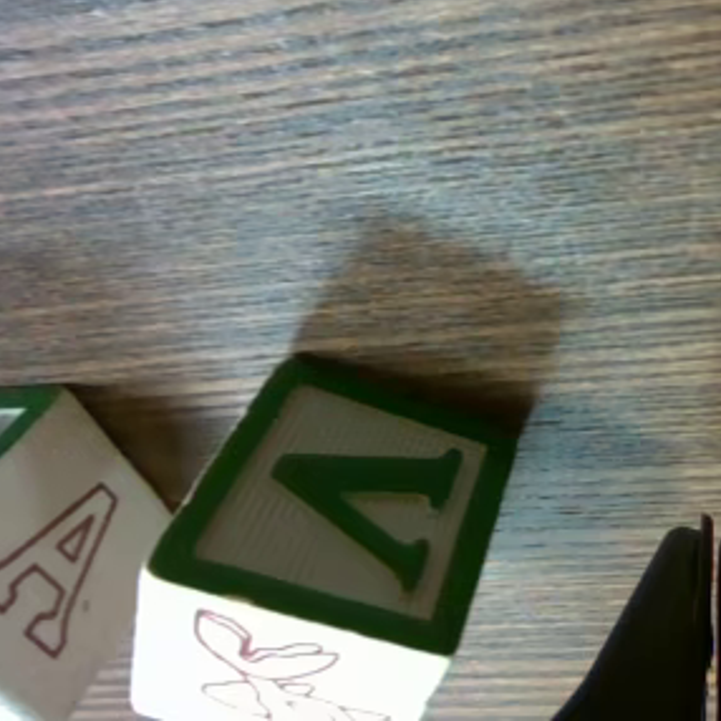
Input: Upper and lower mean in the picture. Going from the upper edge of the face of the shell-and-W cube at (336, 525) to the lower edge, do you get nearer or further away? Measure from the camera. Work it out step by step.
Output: Normal (right, down, forward): [0.01, -0.50, -0.86]
Result: nearer
